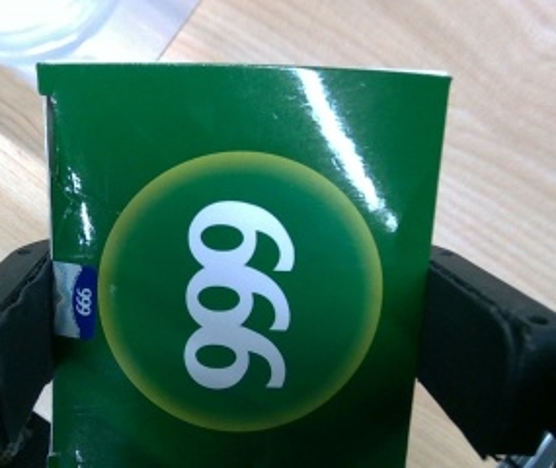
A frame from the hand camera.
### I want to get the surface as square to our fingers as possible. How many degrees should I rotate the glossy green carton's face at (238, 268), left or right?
turn it 3° right

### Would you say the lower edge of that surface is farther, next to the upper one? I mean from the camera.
yes

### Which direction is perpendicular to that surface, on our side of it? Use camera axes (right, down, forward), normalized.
x=0.17, y=0.15, z=-0.97

